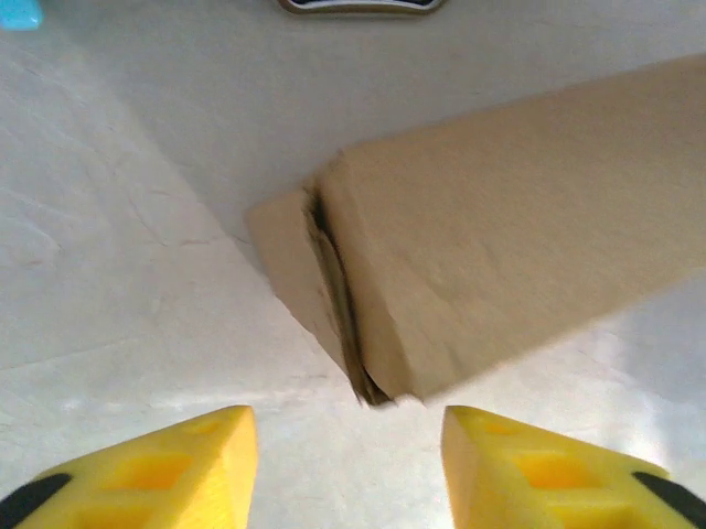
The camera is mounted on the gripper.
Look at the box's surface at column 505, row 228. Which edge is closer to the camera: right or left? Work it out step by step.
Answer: Normal (right, down, forward): [0.26, -0.21, -0.94]
Result: left
